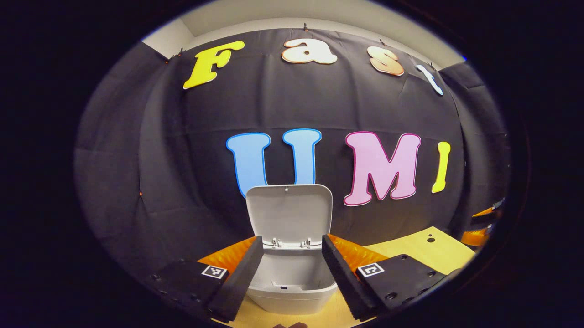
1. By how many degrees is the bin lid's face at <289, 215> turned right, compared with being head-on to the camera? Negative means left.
-2
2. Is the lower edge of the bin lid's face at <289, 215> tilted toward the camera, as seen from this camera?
no
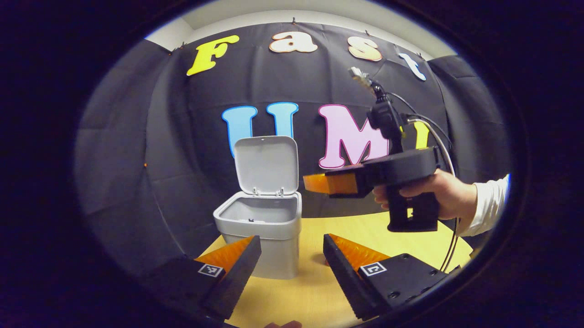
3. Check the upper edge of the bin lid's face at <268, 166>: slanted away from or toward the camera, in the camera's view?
toward
